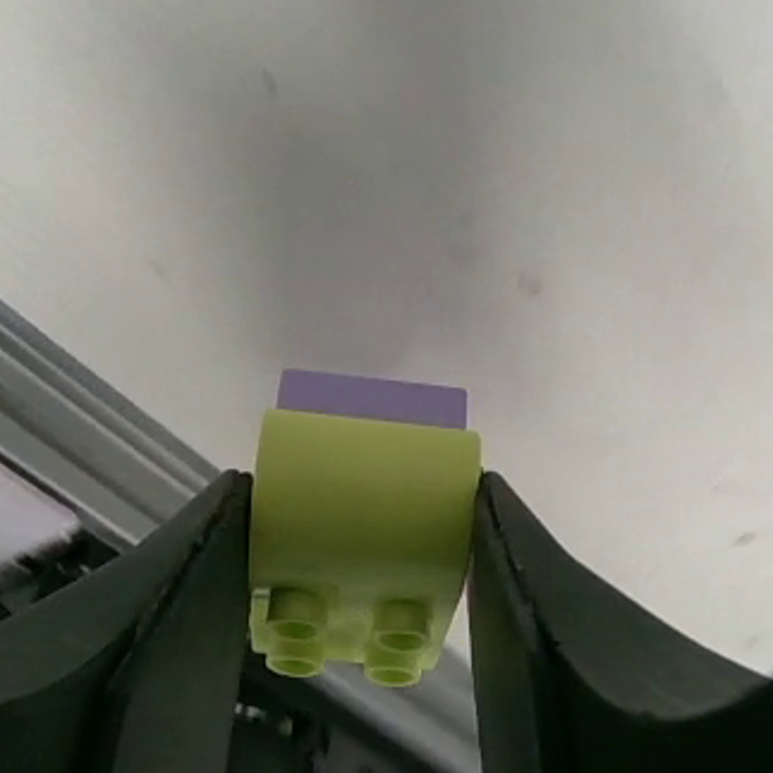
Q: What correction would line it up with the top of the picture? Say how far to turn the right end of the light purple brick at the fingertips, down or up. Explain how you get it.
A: Ends: right (467, 408); left (279, 388)
Result: turn it 6° up
